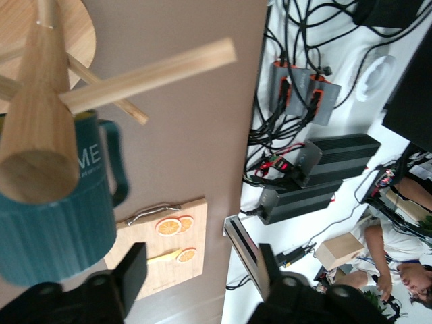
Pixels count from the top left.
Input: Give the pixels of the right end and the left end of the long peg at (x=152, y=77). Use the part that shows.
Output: (x=235, y=49) and (x=64, y=106)
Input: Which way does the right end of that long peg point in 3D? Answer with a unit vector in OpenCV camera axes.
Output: (0.96, -0.27, -0.11)
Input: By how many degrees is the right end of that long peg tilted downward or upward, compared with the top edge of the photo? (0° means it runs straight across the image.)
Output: 18° up.
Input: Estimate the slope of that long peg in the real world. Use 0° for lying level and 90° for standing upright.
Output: 19°.
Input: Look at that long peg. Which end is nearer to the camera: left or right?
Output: Right.
